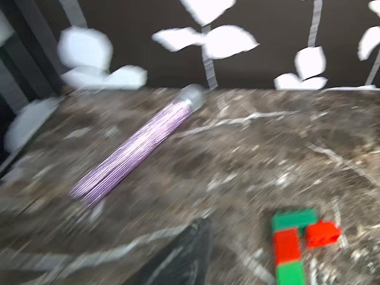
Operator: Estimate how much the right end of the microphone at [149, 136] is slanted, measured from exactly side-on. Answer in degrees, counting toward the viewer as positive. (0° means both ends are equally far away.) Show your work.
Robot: Ends: right [201, 86]; left [80, 202]
Axis, left to right (right, down, forward): [0.57, -0.71, 0.41]
Result: -22
